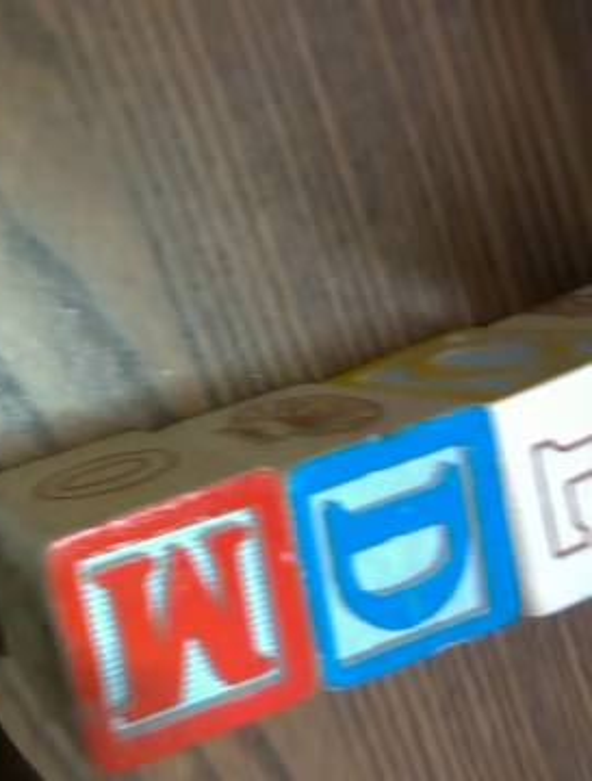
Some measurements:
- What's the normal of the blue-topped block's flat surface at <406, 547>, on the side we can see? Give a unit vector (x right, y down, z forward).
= (0.63, 0.08, -0.77)
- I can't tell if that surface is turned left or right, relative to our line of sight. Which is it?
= right
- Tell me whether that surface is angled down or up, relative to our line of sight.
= down
